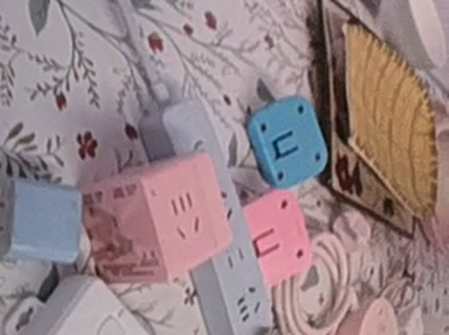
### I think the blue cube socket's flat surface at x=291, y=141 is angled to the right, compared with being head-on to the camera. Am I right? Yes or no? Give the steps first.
Normal (right, down, forward): (0.22, 0.09, -0.97)
Result: Yes.

